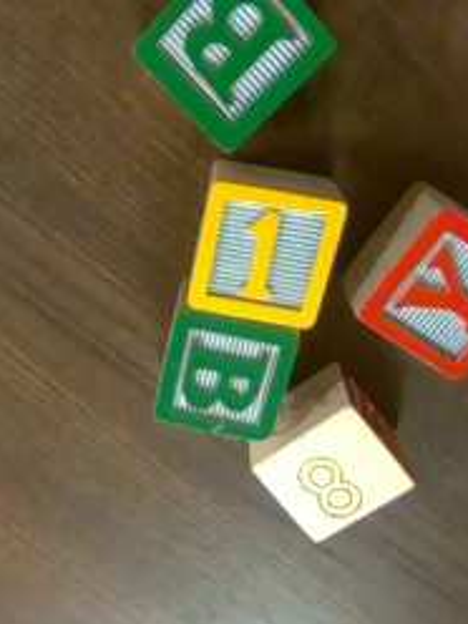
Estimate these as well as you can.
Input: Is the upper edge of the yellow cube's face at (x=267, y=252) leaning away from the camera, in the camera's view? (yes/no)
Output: No.
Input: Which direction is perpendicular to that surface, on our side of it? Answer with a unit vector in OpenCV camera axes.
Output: x=0.03, y=0.31, z=-0.95
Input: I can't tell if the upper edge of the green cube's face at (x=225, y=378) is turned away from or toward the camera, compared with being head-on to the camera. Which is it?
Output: Toward.
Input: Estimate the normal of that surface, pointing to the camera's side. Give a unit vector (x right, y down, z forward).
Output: x=-0.03, y=0.32, z=-0.95
